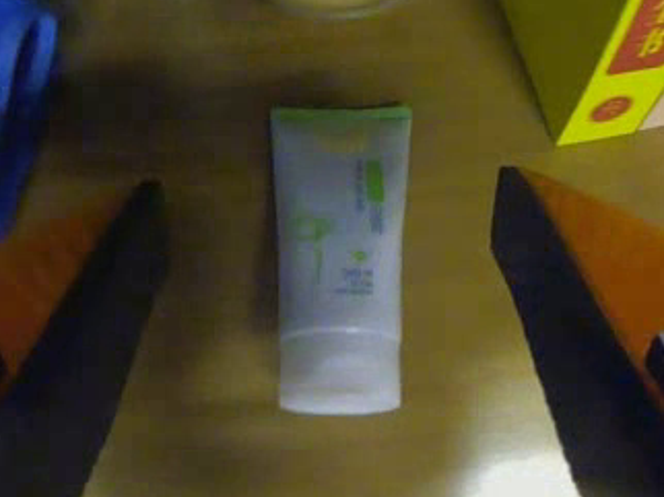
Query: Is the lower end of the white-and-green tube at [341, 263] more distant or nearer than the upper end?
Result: nearer
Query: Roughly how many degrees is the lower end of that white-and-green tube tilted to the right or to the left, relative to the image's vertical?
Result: to the left by 1 deg
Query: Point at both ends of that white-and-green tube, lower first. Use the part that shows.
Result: [338, 416] and [343, 105]
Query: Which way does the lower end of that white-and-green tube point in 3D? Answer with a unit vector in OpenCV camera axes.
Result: [-0.02, 0.92, -0.39]
